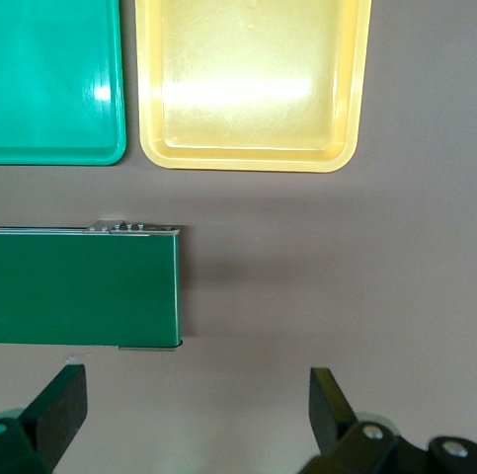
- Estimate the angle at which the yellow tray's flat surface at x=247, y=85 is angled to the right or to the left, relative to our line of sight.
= 1 degree right
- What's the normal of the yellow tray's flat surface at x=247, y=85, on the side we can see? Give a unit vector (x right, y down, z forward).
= x=0.00, y=0.26, z=-0.97
